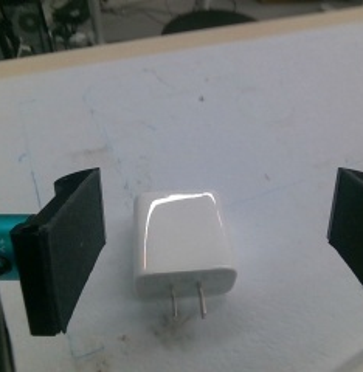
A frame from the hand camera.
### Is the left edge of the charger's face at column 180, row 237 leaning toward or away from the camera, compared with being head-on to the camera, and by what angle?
2 degrees toward

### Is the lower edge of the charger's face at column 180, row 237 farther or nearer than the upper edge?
Nearer

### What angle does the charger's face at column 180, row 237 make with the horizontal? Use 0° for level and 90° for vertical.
3 degrees

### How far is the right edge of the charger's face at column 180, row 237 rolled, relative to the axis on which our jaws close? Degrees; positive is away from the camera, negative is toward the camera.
3

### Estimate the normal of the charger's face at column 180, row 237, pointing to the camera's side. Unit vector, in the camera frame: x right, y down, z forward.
x=0.03, y=-0.71, z=-0.70

